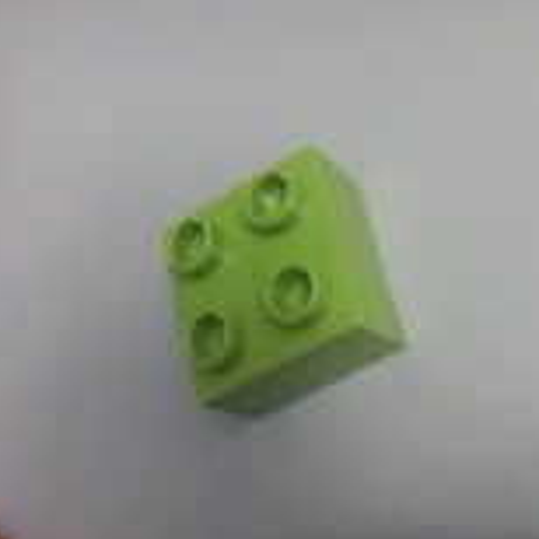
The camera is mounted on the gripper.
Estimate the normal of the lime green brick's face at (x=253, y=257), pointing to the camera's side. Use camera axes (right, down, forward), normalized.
(-0.52, -0.24, -0.82)

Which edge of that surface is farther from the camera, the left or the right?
Left.

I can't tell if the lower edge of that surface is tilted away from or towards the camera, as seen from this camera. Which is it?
Towards.

